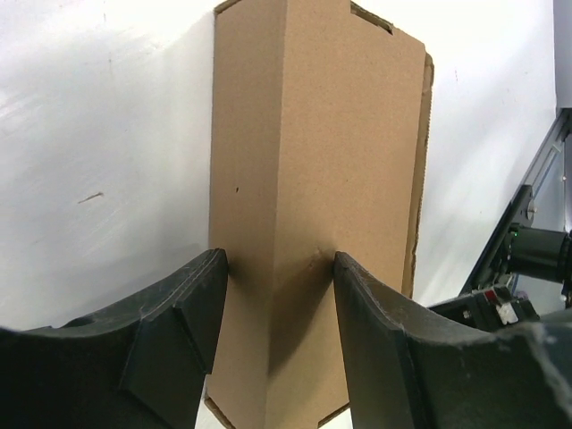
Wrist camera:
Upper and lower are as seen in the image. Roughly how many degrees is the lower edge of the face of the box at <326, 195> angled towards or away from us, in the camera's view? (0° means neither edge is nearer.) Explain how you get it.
Normal (right, down, forward): [0.63, 0.12, -0.76]
Result: 7 deg away from us
